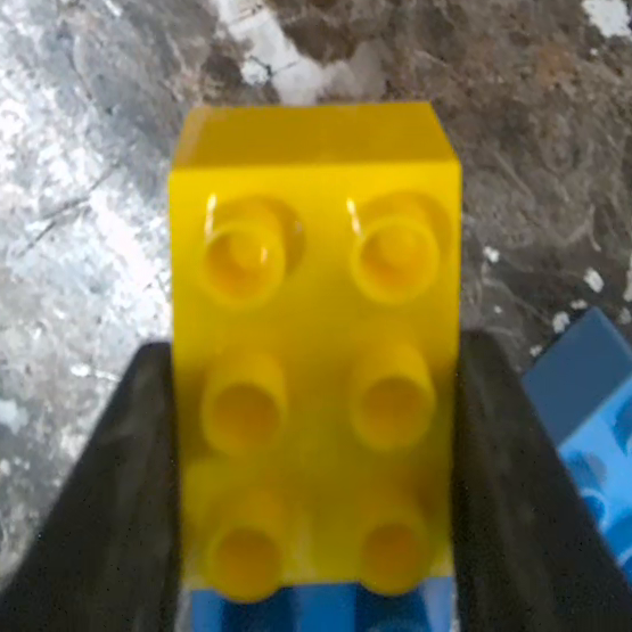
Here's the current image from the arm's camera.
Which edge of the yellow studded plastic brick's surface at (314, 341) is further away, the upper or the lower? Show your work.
Normal (right, down, forward): [0.04, 0.49, -0.87]
Result: lower
